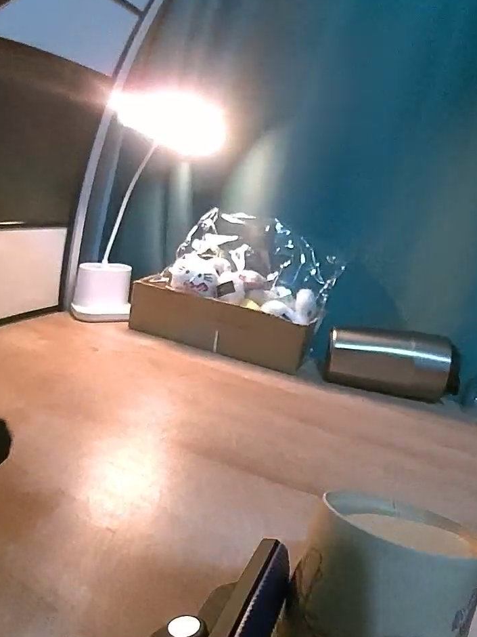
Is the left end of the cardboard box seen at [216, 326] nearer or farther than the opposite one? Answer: Farther.
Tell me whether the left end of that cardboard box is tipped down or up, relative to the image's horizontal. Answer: Up.
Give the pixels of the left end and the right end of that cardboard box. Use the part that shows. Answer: [127, 299] and [305, 354]
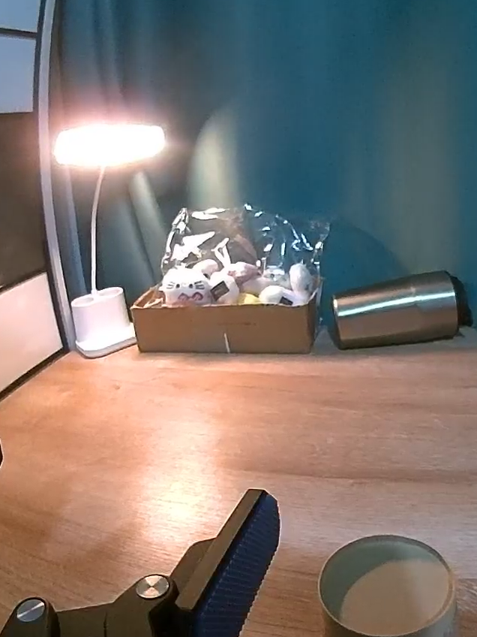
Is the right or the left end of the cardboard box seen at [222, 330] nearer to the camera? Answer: Right.
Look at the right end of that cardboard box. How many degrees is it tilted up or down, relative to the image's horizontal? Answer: 0°.
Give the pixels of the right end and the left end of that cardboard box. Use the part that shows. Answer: [316, 330] and [129, 331]
